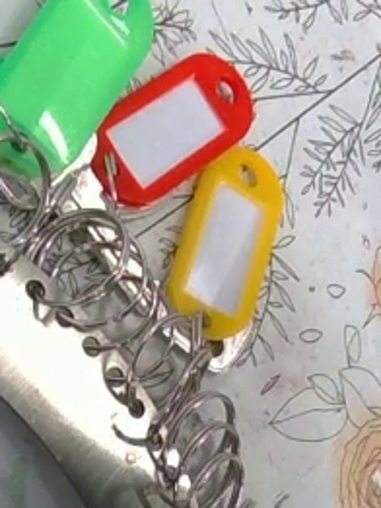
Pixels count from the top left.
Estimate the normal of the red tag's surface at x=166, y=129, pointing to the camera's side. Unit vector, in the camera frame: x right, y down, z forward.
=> x=0.54, y=-0.25, z=-0.80
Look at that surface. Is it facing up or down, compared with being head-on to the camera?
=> Up
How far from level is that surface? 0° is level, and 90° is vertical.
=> 2 deg
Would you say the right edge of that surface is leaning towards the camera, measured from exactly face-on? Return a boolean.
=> False
